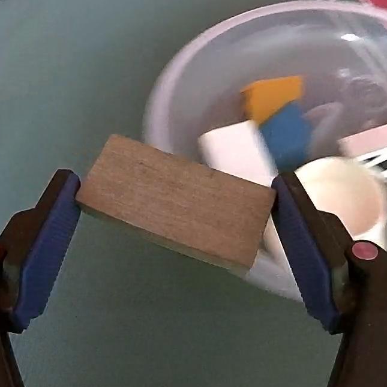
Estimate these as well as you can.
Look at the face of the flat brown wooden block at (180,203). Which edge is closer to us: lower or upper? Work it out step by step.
Normal (right, down, forward): x=0.02, y=-0.31, z=-0.95
Result: The lower edge
